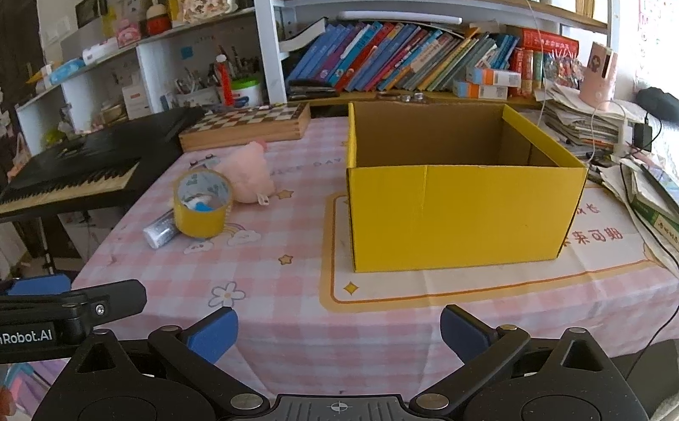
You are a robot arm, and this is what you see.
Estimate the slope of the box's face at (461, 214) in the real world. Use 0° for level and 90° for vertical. 90°
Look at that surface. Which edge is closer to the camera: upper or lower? the upper edge
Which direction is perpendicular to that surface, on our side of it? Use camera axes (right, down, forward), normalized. (-0.03, 0.56, -0.83)
